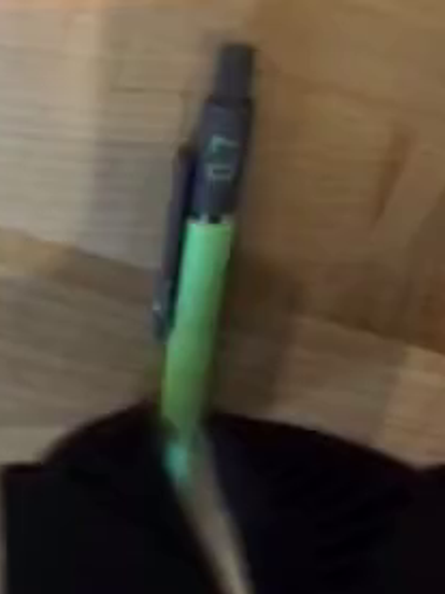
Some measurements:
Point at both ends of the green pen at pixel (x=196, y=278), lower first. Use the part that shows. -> (x=170, y=489) and (x=226, y=45)
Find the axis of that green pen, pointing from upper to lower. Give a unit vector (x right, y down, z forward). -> [-0.11, 0.89, 0.45]
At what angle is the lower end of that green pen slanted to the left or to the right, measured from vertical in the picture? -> 7 deg left.
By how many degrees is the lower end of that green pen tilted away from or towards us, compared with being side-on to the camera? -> 28 deg away.
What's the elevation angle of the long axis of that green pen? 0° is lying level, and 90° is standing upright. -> 0 deg.
